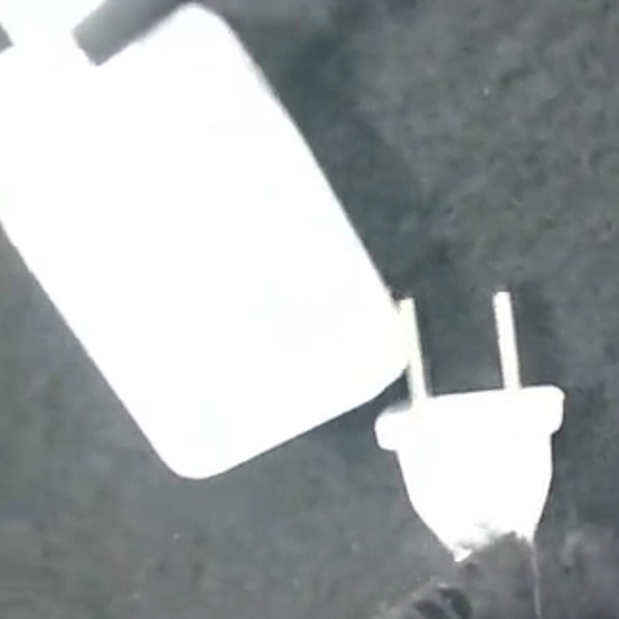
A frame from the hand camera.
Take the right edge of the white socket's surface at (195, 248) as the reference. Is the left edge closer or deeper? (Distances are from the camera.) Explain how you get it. Normal (right, down, forward): (-0.19, 0.13, -0.97)
Result: Deeper
